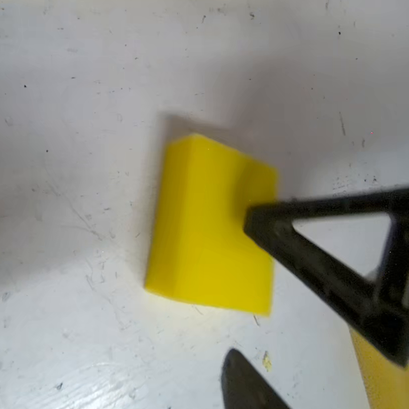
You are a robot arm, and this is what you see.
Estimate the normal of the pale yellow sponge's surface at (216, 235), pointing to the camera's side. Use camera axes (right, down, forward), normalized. [0.61, -0.06, -0.79]
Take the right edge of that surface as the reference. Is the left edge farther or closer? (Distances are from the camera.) closer
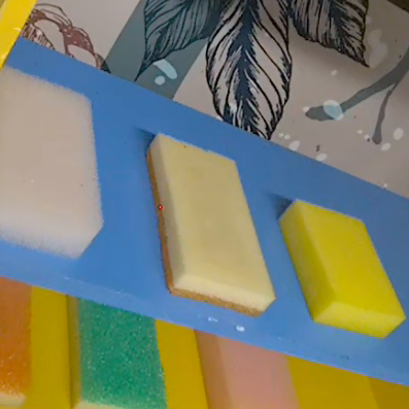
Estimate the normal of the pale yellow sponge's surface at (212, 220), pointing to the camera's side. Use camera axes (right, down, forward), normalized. [0.55, -0.62, -0.57]
